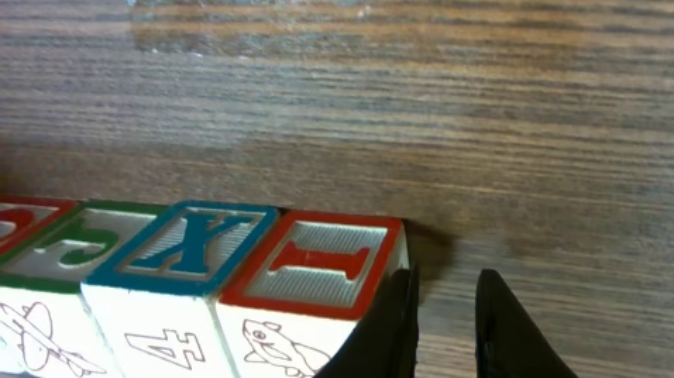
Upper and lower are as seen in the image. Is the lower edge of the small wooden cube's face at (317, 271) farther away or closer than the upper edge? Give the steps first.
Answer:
Normal (right, down, forward): [-0.15, -0.81, -0.57]
Result: closer
